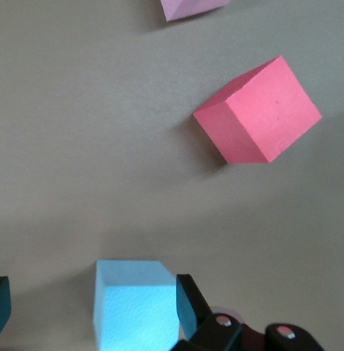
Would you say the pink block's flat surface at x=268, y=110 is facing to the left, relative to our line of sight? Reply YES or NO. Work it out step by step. Normal (right, down, forward): (0.33, 0.04, -0.94)
Result: NO
